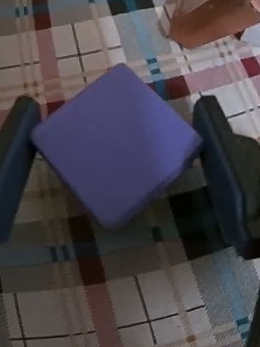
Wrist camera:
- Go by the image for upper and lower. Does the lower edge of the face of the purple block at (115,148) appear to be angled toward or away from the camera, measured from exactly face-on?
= toward
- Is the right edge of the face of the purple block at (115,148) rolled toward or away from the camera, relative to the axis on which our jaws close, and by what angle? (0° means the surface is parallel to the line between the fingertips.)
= toward by 3 deg
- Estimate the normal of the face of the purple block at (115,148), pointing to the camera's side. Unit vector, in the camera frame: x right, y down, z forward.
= (0.00, -0.22, -0.97)
